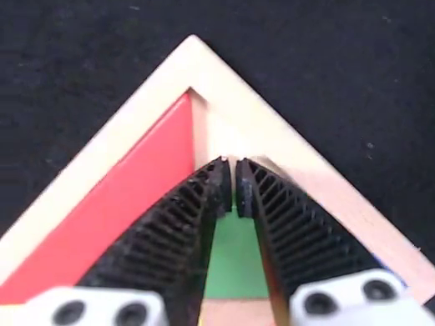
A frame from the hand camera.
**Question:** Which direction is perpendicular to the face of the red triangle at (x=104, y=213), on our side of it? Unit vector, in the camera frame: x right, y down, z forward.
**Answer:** x=0.00, y=0.38, z=-0.93

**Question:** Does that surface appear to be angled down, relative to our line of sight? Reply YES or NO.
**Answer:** YES

